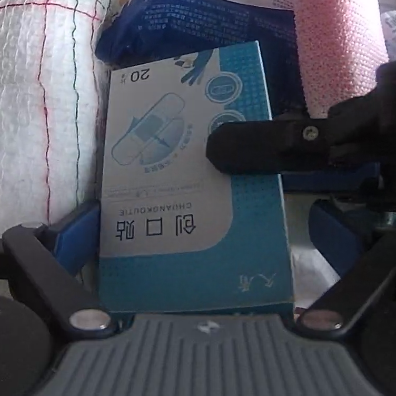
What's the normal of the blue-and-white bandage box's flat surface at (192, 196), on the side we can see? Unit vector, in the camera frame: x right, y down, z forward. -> [-0.24, -0.28, -0.93]
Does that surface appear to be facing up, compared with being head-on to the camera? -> yep
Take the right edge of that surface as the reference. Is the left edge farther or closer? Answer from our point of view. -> farther
